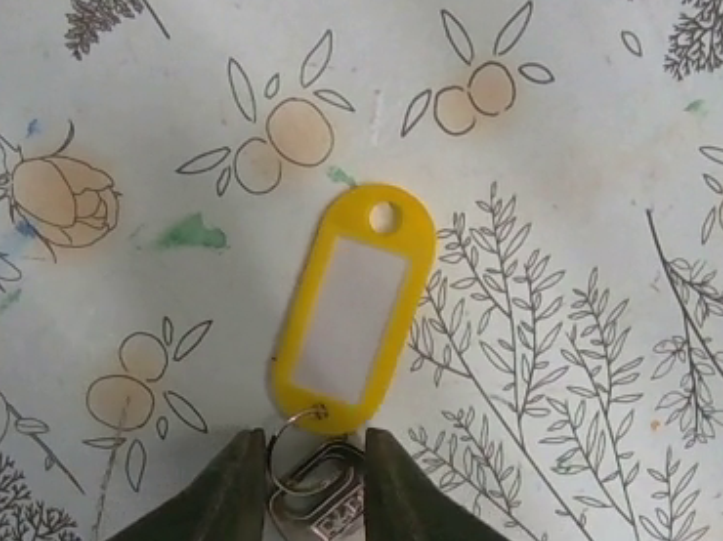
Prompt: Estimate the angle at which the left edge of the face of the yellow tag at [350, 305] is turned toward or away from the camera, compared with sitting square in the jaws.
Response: toward the camera by 7 degrees

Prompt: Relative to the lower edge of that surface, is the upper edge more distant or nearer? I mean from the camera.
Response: nearer

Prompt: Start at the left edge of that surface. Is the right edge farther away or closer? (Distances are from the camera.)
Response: farther away

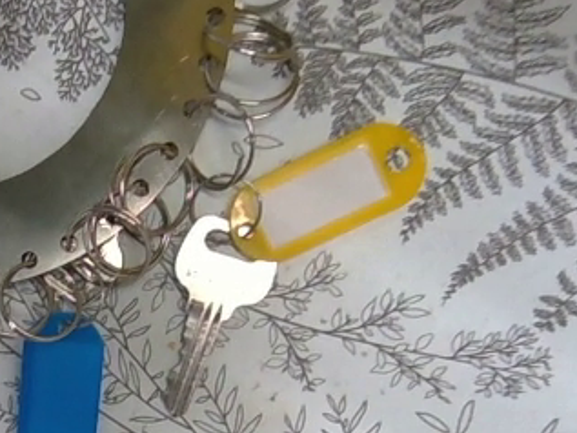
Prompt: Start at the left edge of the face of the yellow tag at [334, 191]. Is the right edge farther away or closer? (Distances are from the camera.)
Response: farther away

